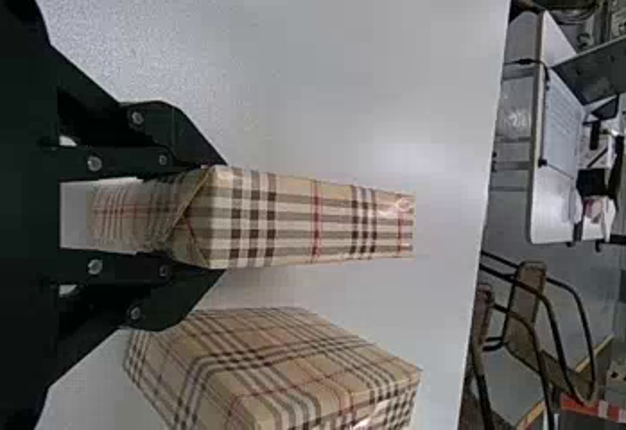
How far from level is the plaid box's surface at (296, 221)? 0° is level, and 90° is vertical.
3°
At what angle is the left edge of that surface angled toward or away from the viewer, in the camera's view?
toward by 39°
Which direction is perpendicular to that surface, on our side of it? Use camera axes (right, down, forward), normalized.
[0.66, 0.09, -0.75]
